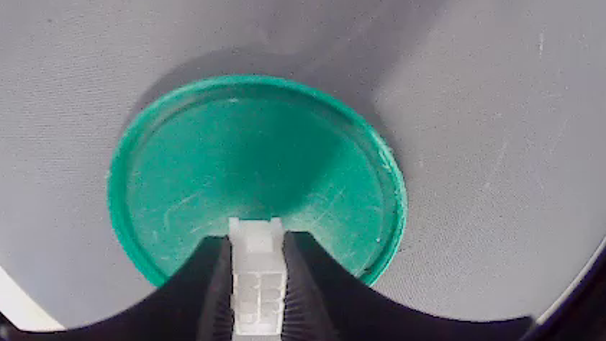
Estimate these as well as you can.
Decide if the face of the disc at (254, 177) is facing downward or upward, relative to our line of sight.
Down
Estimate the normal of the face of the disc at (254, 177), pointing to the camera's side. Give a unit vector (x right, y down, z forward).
x=0.00, y=0.32, z=-0.95
